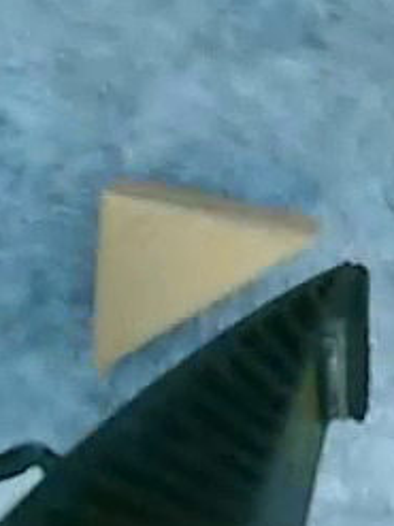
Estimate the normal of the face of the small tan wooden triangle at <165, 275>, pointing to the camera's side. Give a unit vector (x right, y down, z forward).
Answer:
(-0.24, 0.54, -0.81)
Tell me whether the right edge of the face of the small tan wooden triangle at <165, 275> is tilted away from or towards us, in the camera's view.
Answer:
Towards us
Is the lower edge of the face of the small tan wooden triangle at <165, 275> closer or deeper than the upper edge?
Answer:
Deeper
